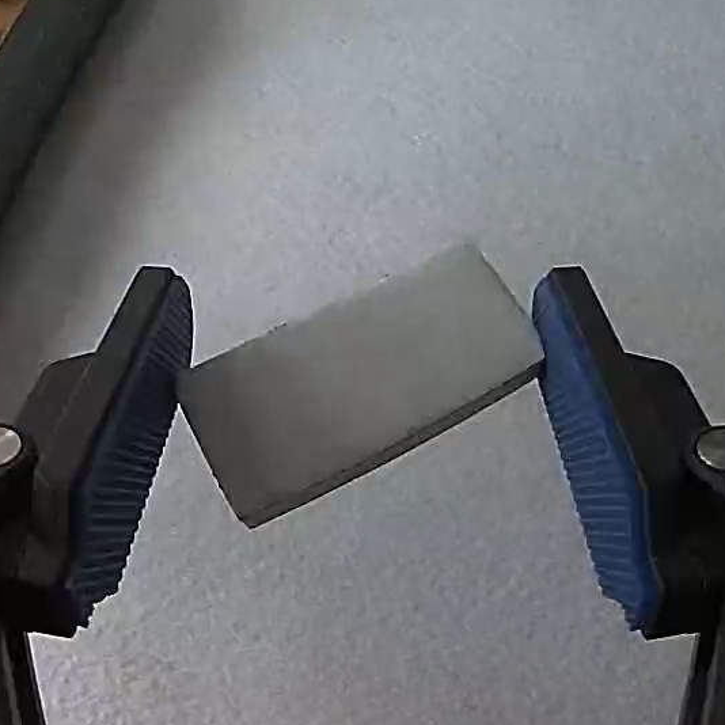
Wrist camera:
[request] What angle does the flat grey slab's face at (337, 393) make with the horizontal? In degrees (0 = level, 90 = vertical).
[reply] 16°.
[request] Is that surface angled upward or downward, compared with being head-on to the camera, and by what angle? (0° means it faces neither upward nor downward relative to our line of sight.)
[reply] 22° upward.
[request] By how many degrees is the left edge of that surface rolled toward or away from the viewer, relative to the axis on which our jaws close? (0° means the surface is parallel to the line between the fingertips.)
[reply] 0°.
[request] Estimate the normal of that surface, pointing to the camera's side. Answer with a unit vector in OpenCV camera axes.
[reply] [0.00, -0.41, -0.91]
